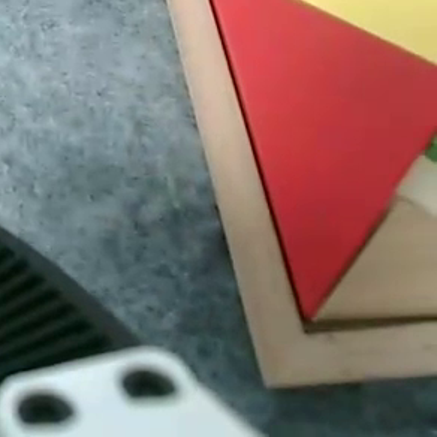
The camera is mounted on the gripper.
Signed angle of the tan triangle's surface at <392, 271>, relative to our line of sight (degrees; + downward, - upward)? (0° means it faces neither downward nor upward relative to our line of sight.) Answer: -8
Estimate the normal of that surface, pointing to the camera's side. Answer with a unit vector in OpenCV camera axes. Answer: [0.00, -0.18, -0.98]
